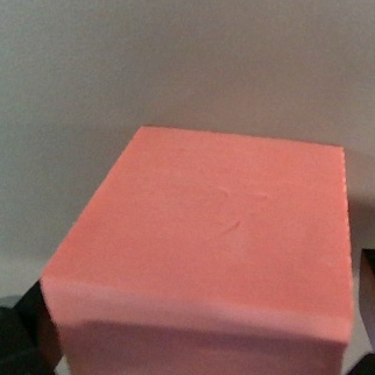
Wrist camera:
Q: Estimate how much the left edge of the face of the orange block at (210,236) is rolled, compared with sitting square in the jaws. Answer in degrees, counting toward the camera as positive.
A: 3
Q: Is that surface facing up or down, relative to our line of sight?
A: up
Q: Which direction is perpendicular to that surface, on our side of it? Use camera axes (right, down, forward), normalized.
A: [-0.05, -0.75, -0.65]
